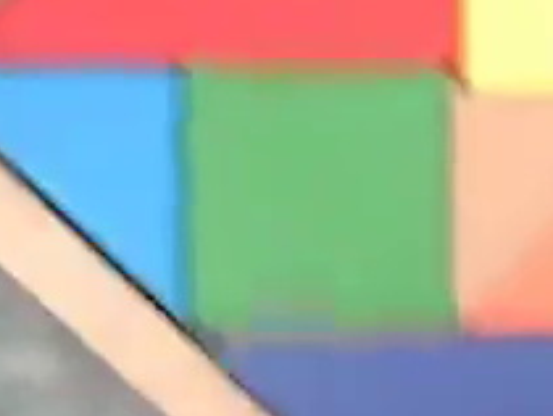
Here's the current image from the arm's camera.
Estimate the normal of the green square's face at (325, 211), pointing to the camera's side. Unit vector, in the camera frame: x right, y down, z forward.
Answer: [-0.03, -0.04, -1.00]
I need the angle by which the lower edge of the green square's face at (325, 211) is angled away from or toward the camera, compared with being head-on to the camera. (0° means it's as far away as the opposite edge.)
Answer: Toward by 2 deg
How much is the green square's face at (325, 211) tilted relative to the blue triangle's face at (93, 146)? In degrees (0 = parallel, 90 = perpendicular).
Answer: 3 deg
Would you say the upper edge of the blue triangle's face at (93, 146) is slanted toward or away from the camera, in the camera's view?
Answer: Away
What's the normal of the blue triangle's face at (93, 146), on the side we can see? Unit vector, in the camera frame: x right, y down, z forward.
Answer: [-0.01, -0.10, -1.00]
